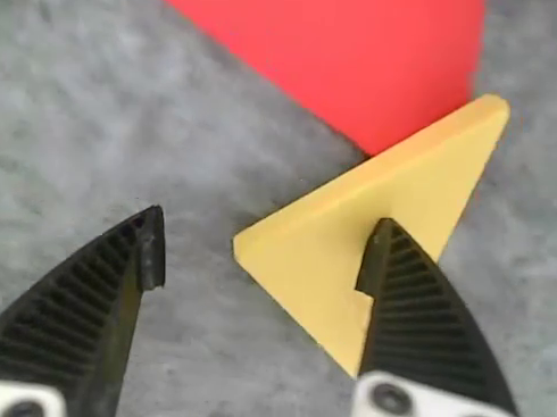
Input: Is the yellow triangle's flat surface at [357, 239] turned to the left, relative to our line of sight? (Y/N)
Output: N
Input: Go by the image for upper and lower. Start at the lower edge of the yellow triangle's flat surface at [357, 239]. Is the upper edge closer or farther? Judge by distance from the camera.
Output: closer
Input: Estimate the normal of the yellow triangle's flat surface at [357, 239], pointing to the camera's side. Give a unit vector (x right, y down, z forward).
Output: (0.30, 0.56, -0.77)
